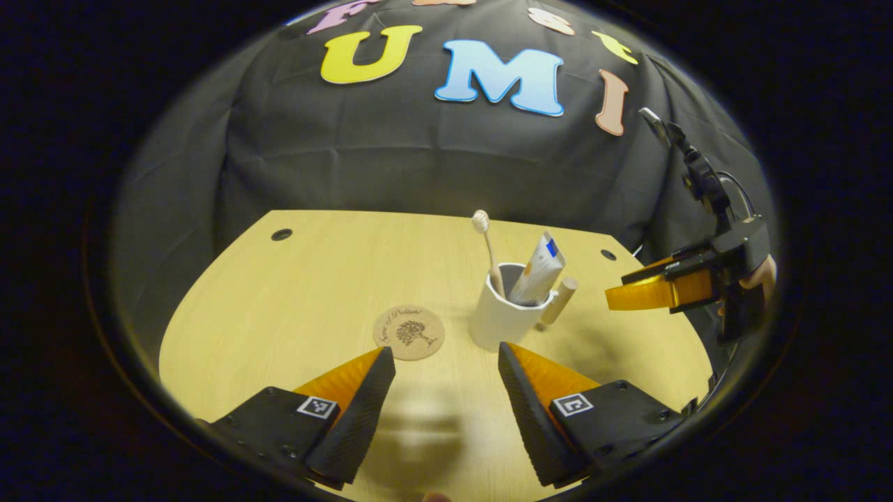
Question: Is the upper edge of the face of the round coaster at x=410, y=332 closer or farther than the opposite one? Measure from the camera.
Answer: Farther.

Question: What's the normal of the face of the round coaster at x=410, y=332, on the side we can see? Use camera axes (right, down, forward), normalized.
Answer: (0.12, -0.79, -0.60)

